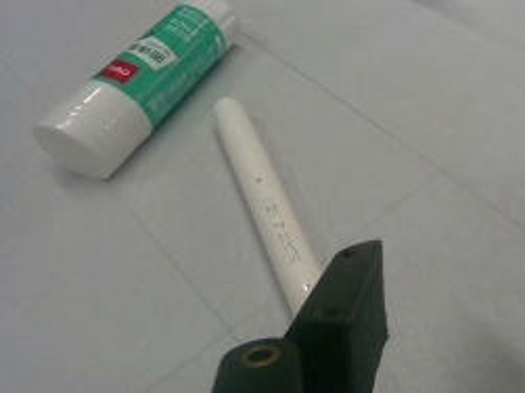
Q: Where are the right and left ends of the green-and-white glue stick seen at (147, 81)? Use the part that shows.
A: (231, 8) and (55, 161)
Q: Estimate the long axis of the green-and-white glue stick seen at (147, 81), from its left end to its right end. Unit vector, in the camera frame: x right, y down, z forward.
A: x=0.48, y=-0.71, z=0.51
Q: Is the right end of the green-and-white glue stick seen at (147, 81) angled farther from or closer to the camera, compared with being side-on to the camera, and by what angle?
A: 35° farther from the camera
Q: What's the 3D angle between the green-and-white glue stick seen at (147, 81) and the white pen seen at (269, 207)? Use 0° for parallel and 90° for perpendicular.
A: 45°
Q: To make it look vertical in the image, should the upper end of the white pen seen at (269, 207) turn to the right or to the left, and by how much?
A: turn it 25° to the right
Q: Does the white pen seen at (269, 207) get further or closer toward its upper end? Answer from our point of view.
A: further
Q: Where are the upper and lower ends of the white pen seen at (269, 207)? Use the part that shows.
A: (220, 99) and (314, 305)
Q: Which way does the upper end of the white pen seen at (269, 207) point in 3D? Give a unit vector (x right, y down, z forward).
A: x=-0.26, y=-0.64, z=0.72
